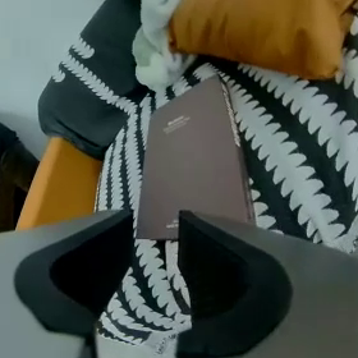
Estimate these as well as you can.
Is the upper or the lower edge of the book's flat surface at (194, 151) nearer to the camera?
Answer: the lower edge
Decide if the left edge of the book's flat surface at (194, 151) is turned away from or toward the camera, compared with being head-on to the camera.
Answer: away from the camera
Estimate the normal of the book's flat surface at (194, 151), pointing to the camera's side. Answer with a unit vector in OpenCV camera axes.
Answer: [-0.64, -0.27, -0.72]
